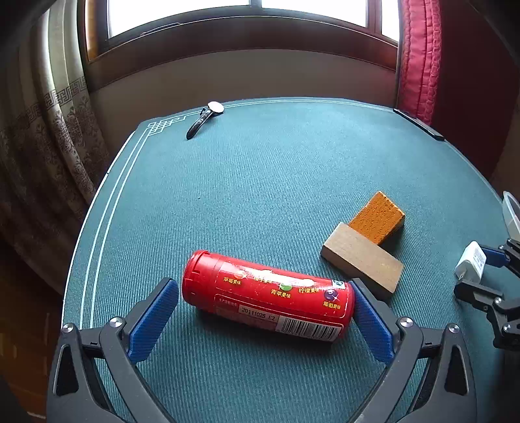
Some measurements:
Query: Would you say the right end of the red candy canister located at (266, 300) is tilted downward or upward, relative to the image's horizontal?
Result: Downward.
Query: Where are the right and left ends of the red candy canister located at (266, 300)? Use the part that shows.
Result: (352, 317) and (183, 274)
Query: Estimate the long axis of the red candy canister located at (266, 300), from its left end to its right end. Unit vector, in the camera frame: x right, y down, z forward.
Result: [0.96, 0.20, -0.19]
